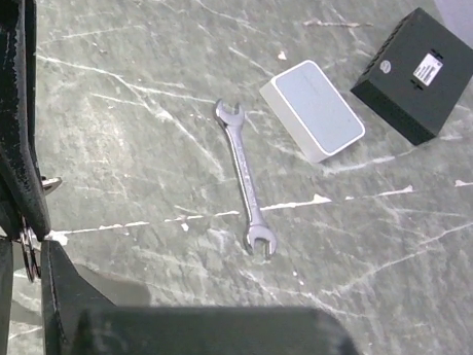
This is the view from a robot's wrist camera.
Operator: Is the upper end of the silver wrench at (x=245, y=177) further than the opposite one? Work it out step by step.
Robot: Ends: upper (x=226, y=98); lower (x=263, y=258)
Axis, lower to upper (right, down, forward): x=-0.20, y=-0.94, z=0.27
Result: Yes.
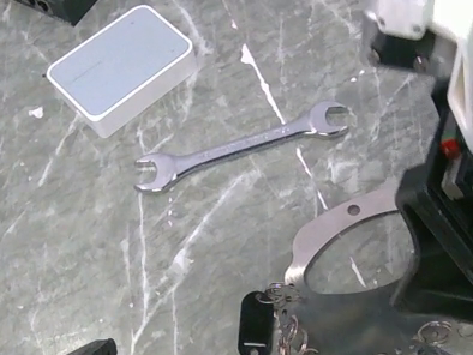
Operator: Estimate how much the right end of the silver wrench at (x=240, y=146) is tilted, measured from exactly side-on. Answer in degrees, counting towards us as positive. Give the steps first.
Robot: Ends: right (x=347, y=112); left (x=133, y=180)
Axis, left to right (right, down, forward): x=0.95, y=-0.31, z=0.08
Result: -6
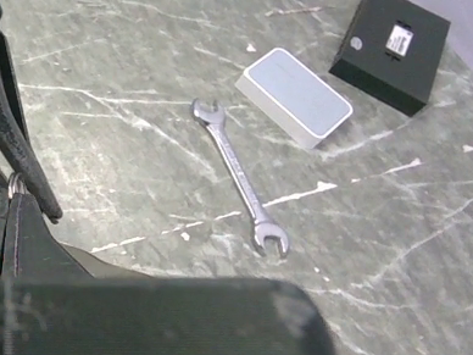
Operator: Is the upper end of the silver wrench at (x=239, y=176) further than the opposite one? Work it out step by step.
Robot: Ends: upper (x=201, y=97); lower (x=279, y=259)
Axis, lower to upper (right, down, forward): x=-0.38, y=-0.87, z=0.32
Result: Yes.
